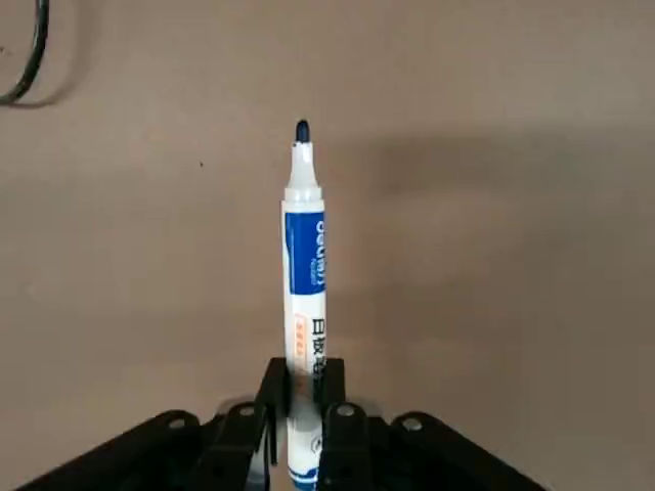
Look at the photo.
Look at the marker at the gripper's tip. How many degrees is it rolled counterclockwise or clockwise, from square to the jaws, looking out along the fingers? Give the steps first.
Ends: lower [308, 490]; upper [302, 120]
Axis, upper to lower (right, down, forward): x=0.01, y=0.99, z=0.14
Fingers: x=0.02, y=-0.11, z=0.99
Result: 0 degrees
